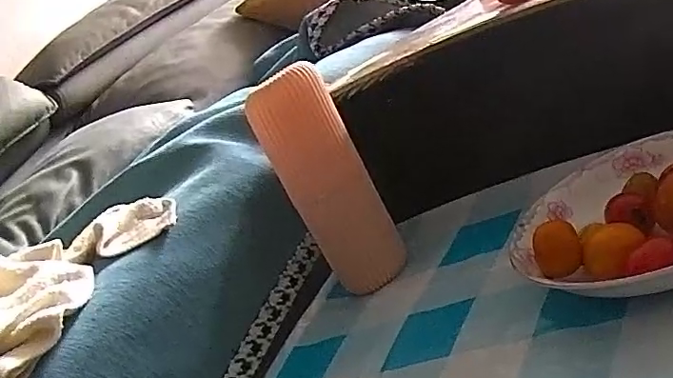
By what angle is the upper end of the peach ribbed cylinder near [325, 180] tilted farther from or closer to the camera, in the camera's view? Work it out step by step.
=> Ends: upper [275, 73]; lower [381, 286]
Axis, lower to upper (right, down, forward): (-0.47, -0.85, -0.25)
Result: 14° closer
